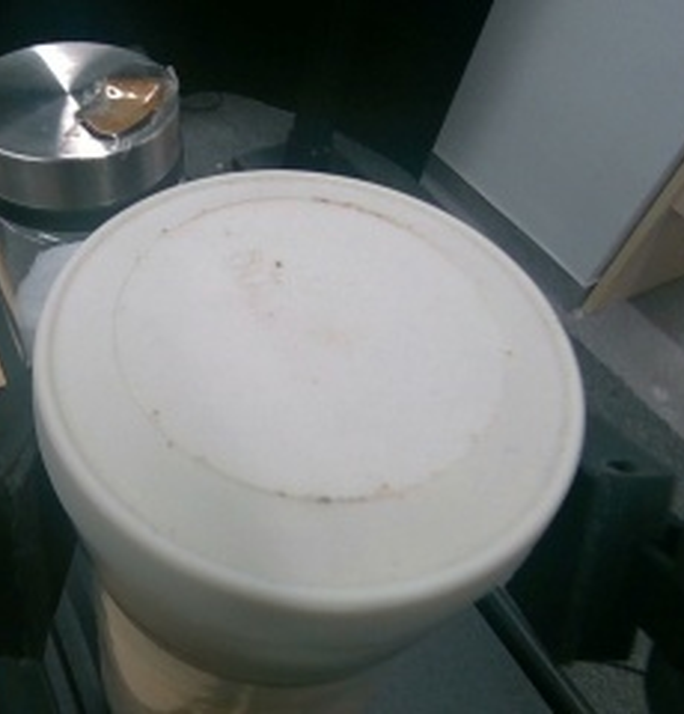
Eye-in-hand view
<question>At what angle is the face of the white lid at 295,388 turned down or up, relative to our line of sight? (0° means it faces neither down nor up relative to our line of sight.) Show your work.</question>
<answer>Normal (right, down, forward): (0.20, -0.61, -0.77)
Result: 35° up</answer>
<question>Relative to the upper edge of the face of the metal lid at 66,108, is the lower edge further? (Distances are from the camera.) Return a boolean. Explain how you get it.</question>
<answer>Normal (right, down, forward): (0.16, -0.57, -0.80)
Result: false</answer>
